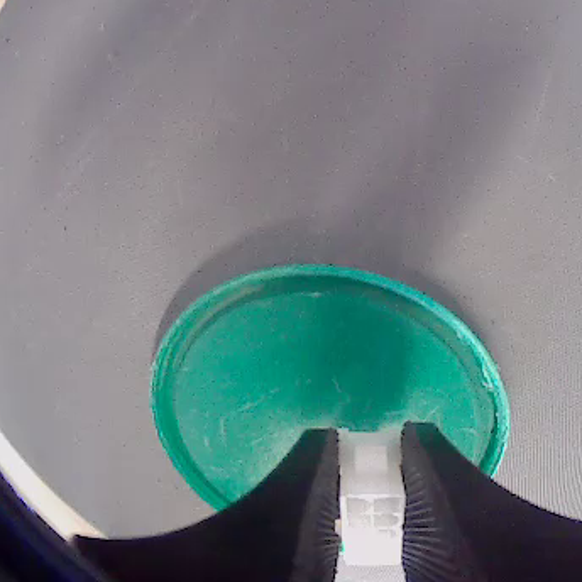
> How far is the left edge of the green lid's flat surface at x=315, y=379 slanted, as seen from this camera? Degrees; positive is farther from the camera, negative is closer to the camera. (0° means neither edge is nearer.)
4
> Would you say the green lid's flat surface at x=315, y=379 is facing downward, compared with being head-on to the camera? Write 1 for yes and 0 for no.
1
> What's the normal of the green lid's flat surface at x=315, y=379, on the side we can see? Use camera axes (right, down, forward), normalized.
(-0.12, 0.15, -0.98)
